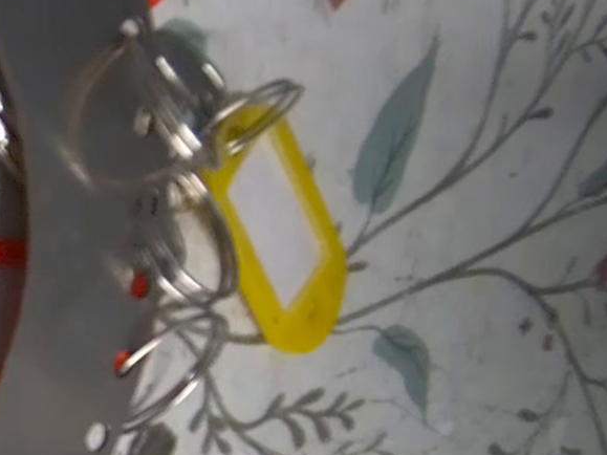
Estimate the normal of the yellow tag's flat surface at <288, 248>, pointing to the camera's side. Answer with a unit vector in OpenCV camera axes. [0.86, 0.02, -0.51]
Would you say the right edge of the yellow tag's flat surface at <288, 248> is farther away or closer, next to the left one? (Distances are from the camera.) farther away
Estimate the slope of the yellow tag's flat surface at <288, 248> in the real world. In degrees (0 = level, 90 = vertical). 1 deg
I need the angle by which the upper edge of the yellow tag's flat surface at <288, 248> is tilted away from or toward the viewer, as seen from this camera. 4 deg toward
